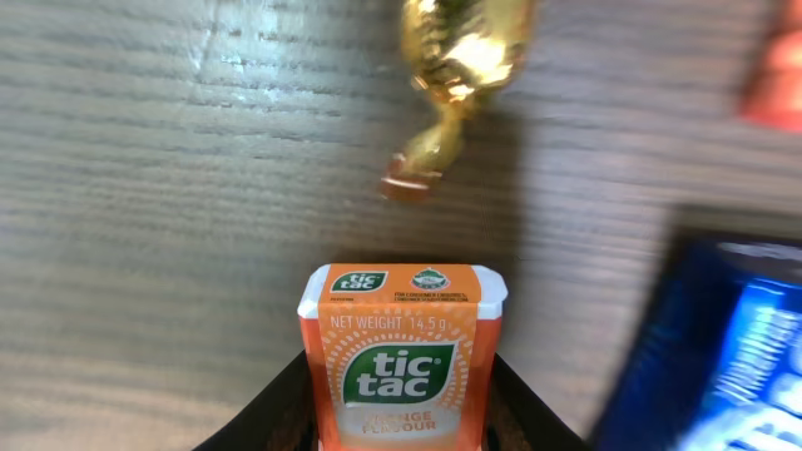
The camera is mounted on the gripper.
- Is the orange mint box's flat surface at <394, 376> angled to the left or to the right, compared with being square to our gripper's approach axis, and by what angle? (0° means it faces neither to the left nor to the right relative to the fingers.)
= 3 degrees right
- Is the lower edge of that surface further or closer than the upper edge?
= further
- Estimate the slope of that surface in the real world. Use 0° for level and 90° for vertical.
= 2 degrees
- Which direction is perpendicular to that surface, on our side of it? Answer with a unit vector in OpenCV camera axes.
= x=0.01, y=0.37, z=-0.93
